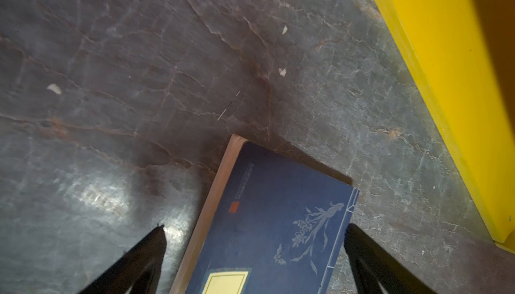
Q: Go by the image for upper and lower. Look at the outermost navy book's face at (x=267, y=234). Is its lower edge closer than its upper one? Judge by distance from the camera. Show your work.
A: Normal (right, down, forward): [0.43, 0.14, -0.89]
Result: No
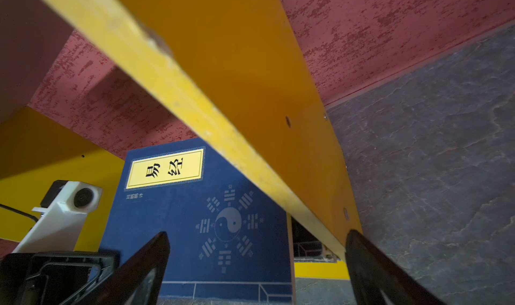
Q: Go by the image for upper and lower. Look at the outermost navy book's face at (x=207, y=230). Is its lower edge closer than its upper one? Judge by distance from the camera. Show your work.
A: Normal (right, down, forward): [-0.32, -0.44, -0.84]
Result: Yes
